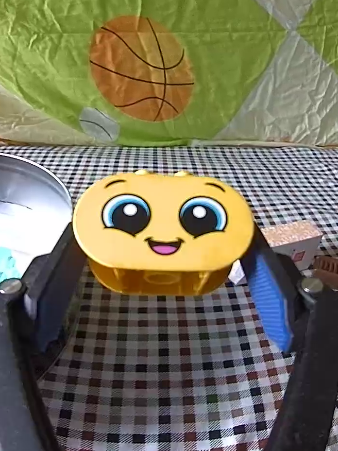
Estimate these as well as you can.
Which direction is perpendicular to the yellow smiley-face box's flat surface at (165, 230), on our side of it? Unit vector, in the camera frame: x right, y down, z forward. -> x=0.06, y=-0.45, z=-0.89
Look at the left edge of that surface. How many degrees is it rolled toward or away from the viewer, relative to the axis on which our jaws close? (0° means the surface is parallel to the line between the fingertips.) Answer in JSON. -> {"direction": "toward", "degrees": 2}
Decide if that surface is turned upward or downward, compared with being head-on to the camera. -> up
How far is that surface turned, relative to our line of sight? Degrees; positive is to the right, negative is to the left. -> 3
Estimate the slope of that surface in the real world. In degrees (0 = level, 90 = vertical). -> 27°
